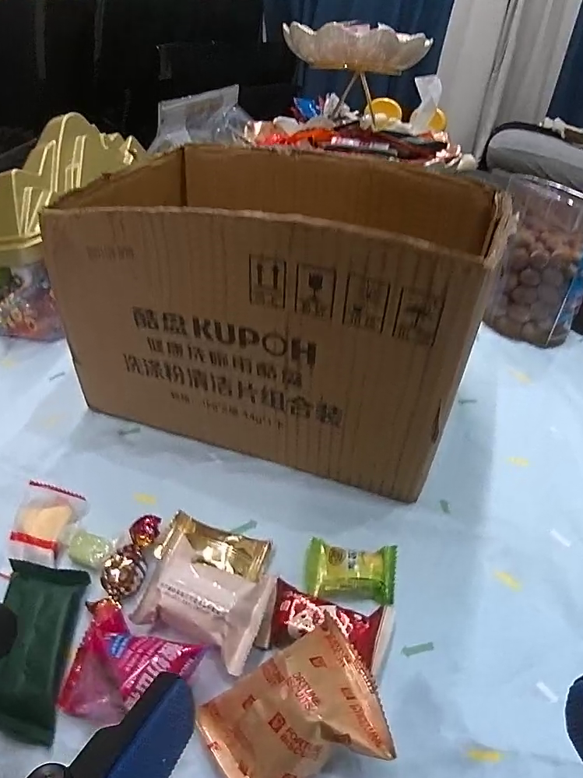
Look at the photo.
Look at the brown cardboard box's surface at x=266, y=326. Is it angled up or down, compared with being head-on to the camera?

down

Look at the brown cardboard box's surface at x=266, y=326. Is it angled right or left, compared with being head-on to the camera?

left

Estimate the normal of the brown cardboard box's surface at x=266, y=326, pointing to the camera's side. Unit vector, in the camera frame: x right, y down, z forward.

(-0.40, 0.60, -0.70)

